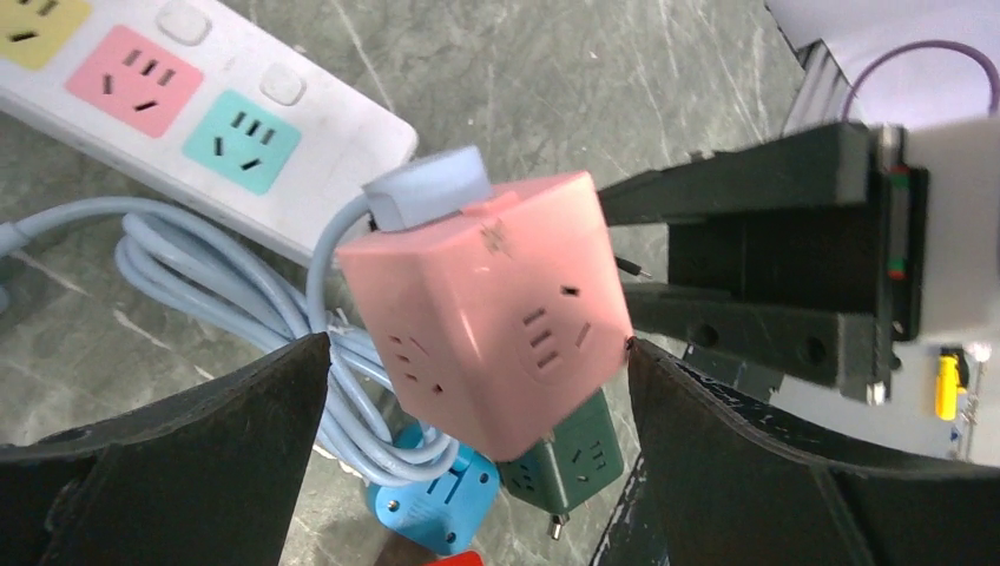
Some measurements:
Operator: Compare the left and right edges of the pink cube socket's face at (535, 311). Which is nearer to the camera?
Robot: the left edge
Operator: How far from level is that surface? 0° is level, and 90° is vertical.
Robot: 10 deg
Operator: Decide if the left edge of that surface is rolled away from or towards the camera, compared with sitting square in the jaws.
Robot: towards the camera
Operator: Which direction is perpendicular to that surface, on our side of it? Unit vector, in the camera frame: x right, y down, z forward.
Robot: (0.61, 0.04, -0.79)
